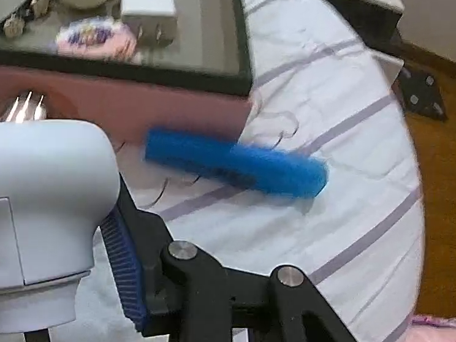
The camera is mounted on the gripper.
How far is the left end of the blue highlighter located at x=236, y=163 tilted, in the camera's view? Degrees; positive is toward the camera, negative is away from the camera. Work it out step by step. Ends: left x=145, y=140; right x=326, y=184
Axis, right to left (right, down, forward): [-0.96, -0.24, -0.14]
Result: 10
